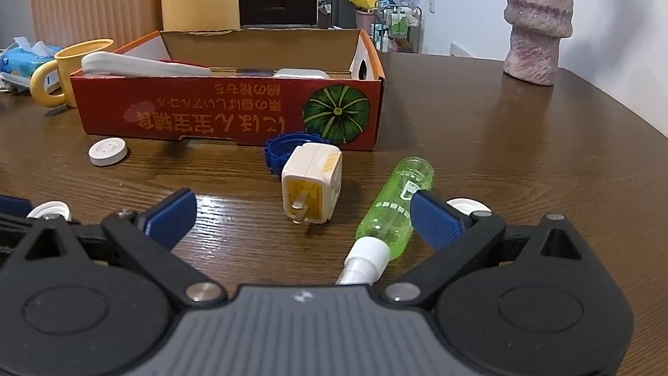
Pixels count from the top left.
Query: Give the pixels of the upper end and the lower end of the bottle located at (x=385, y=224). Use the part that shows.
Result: (x=416, y=156) and (x=351, y=291)
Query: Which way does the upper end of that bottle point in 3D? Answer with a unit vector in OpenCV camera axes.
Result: x=0.43, y=-0.63, z=0.65
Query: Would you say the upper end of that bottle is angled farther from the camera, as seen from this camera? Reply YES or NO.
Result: YES
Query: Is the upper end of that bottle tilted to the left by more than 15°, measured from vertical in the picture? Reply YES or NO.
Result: NO
